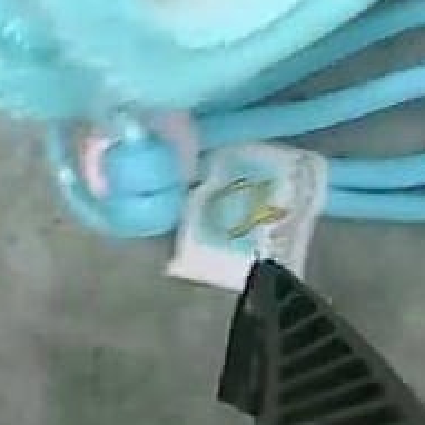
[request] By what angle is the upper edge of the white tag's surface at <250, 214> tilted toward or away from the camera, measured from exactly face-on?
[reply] 4 deg toward the camera
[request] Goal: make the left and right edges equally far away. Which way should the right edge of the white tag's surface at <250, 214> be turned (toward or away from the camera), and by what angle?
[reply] Turn it 22 deg toward the camera
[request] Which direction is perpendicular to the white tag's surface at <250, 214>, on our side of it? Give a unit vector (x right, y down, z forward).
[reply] [0.34, 0.07, -0.94]
